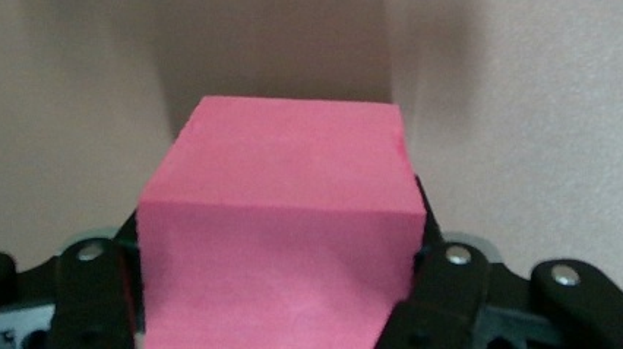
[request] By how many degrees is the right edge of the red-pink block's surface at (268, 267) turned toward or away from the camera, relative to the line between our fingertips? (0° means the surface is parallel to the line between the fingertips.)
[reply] away by 1 deg
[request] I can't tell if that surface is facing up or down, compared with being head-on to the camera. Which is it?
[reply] down
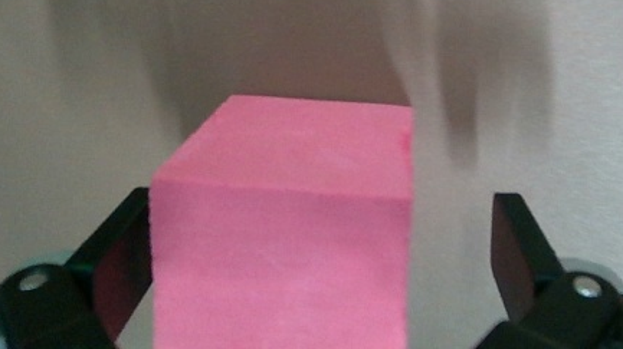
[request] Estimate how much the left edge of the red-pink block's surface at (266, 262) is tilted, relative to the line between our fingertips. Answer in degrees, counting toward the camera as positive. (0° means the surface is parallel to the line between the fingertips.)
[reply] -5
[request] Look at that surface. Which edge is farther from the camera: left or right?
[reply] left
